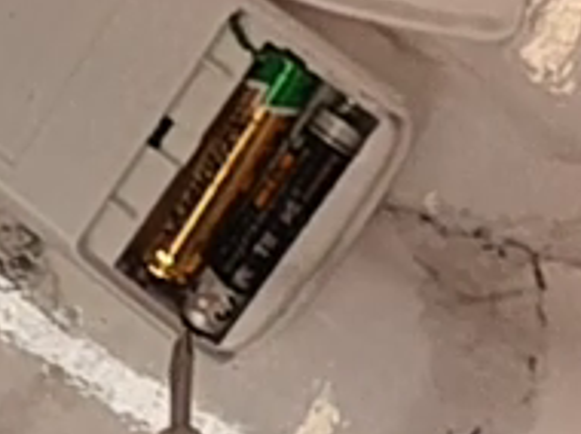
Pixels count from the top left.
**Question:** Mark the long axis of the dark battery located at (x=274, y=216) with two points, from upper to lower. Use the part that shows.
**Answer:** (x=353, y=102) and (x=194, y=329)

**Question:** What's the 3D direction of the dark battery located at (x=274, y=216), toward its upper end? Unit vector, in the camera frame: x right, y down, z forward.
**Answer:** x=0.57, y=-0.80, z=-0.19

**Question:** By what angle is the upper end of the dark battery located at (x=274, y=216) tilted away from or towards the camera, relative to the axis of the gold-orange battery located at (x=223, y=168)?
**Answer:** 0 degrees

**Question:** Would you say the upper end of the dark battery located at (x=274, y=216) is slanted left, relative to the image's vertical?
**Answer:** nope

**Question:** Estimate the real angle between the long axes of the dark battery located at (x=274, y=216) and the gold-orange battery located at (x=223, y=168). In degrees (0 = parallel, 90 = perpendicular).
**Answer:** 0 degrees

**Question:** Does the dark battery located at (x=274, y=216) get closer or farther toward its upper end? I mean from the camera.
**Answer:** closer

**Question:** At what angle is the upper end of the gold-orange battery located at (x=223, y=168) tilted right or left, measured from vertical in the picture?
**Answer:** right by 35 degrees

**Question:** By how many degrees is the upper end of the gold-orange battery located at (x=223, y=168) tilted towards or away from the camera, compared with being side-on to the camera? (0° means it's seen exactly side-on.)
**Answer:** towards by 11 degrees

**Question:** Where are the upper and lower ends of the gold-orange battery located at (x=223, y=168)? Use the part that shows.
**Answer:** (x=298, y=58) and (x=147, y=277)

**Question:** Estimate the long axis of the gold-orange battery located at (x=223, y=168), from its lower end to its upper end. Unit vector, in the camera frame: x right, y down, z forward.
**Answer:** x=0.57, y=-0.80, z=-0.19

